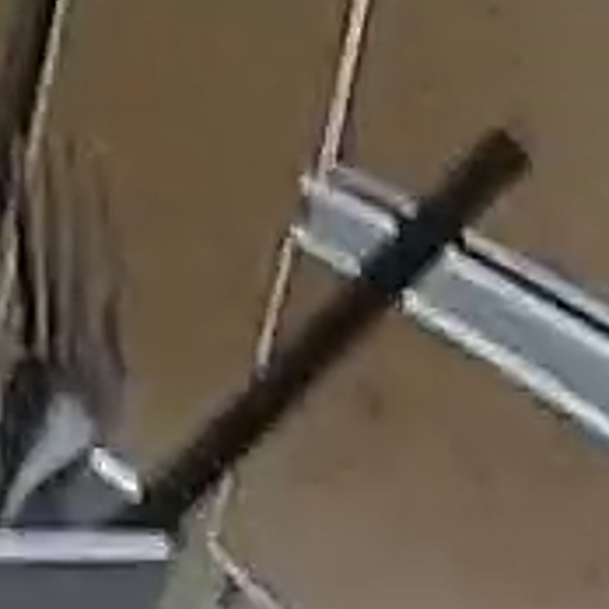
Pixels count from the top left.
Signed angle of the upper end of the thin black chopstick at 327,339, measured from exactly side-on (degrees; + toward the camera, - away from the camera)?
15
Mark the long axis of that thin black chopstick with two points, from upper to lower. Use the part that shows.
518,139 and 131,534
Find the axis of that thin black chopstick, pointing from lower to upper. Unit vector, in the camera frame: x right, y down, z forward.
(0.69, -0.68, -0.25)
